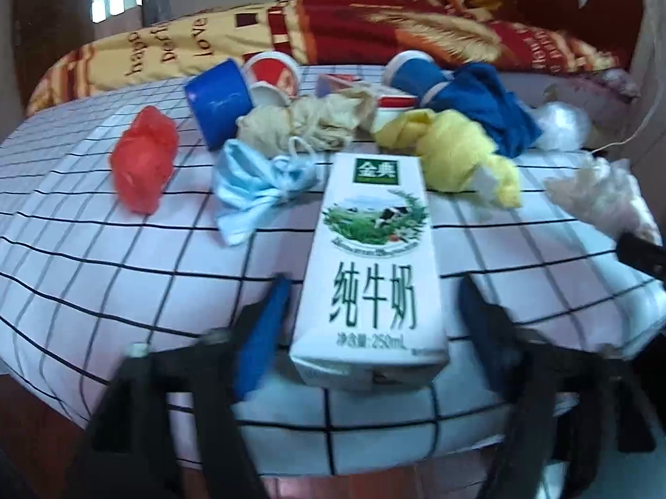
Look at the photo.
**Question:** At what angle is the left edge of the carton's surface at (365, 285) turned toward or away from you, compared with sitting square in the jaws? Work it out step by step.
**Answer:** Normal (right, down, forward): (-0.05, -0.68, -0.74)
Line between the fingertips: (0.99, 0.01, -0.11)
Result: 1° toward

